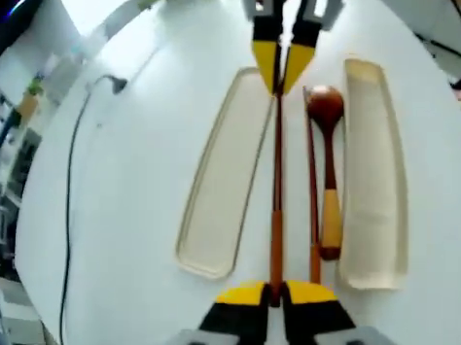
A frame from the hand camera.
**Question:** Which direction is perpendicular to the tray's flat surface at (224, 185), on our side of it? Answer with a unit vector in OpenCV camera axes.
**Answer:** [-0.30, -0.42, -0.85]

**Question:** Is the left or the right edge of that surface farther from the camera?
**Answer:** Left

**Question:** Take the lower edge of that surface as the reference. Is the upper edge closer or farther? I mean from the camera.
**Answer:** Farther

